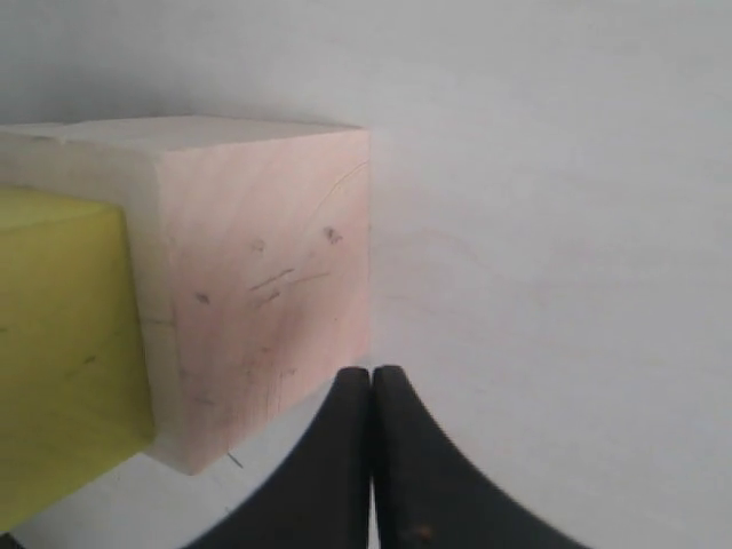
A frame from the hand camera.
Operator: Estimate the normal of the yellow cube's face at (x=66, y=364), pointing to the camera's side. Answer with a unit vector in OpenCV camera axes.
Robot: x=0.83, y=0.22, z=-0.52
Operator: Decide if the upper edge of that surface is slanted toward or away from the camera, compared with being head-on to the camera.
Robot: Toward
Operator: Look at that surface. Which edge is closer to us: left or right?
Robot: Left
